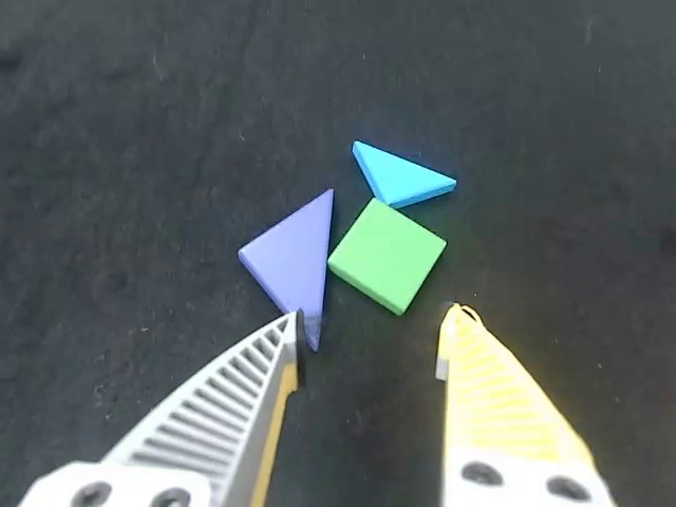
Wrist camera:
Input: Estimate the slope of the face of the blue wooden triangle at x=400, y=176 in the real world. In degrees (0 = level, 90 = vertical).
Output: 0 deg
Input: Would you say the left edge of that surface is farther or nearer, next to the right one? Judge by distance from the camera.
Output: nearer
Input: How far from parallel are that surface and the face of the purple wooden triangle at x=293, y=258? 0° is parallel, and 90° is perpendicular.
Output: 1 deg
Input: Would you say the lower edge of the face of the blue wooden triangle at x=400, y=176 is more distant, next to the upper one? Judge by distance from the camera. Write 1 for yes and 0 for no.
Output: 0
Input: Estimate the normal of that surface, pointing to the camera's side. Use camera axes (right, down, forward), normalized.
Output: (0.09, -0.38, -0.92)
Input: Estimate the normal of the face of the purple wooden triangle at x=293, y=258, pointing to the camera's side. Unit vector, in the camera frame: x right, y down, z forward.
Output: (0.11, -0.37, -0.92)
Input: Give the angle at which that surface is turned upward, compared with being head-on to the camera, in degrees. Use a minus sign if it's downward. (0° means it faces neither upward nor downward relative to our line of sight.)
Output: 21
